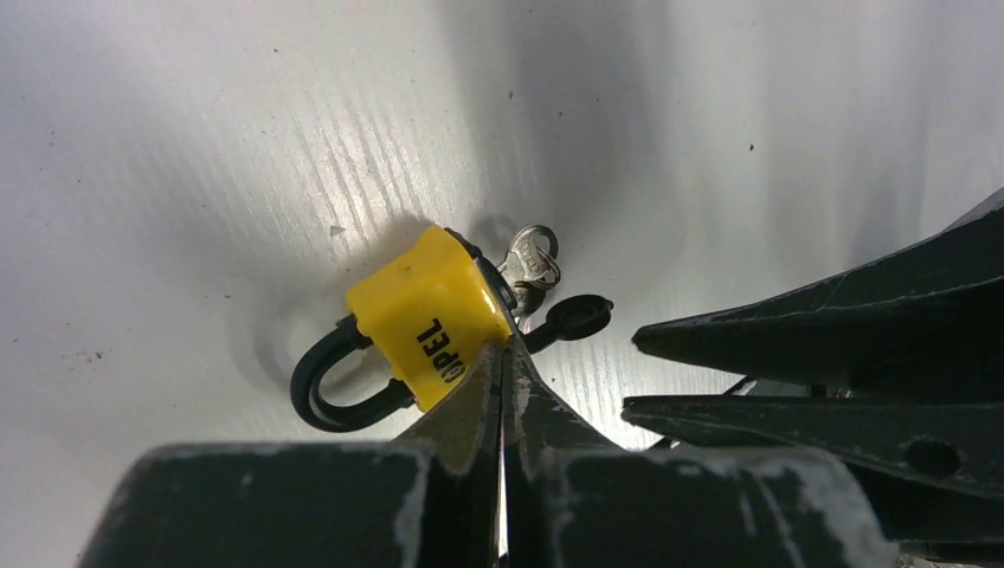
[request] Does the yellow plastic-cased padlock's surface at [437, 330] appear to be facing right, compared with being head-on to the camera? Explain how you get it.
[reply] Normal (right, down, forward): (0.27, 0.31, -0.91)
Result: yep
